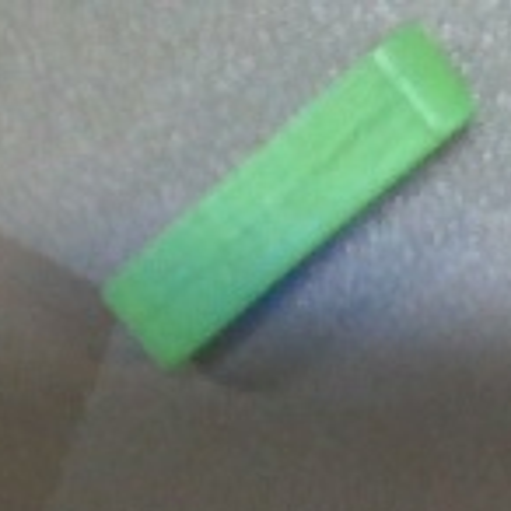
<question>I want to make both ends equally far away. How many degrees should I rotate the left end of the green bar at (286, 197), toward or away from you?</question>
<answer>Turn it 6° toward me</answer>
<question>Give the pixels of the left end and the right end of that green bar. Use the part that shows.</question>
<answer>(132, 332) and (447, 57)</answer>
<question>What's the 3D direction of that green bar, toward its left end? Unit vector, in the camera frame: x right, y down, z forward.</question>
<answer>(-0.76, 0.63, 0.15)</answer>
